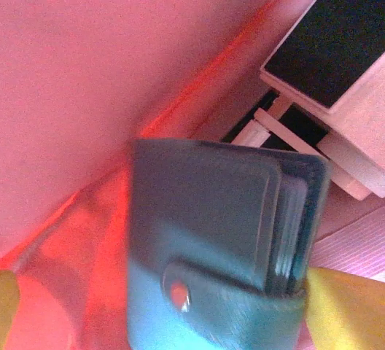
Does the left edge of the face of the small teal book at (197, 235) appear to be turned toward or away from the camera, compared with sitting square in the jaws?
away
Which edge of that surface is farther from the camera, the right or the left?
left
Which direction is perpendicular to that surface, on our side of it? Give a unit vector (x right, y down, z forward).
(-0.59, 0.02, -0.81)
